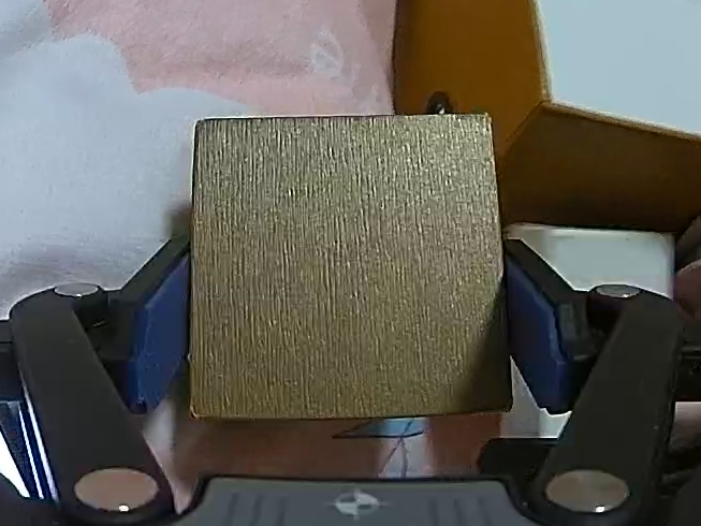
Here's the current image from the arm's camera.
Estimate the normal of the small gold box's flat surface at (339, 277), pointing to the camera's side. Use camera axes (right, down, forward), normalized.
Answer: (0.01, -0.12, -0.99)
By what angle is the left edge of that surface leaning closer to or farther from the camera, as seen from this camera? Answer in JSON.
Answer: {"direction": "none", "degrees": 0}
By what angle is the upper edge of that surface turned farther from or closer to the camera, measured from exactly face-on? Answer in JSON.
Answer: {"direction": "farther", "degrees": 6}
